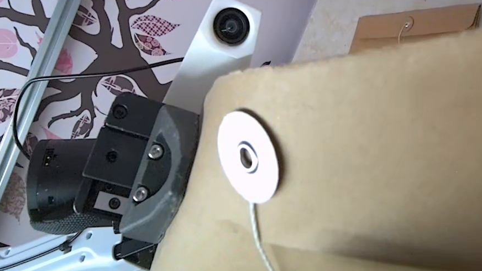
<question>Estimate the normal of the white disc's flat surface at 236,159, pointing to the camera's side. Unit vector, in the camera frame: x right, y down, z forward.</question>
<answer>[-0.64, 0.43, -0.64]</answer>
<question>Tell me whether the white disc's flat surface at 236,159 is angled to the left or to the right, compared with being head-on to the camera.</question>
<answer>Left.</answer>
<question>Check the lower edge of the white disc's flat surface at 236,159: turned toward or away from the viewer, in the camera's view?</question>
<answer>Away.</answer>
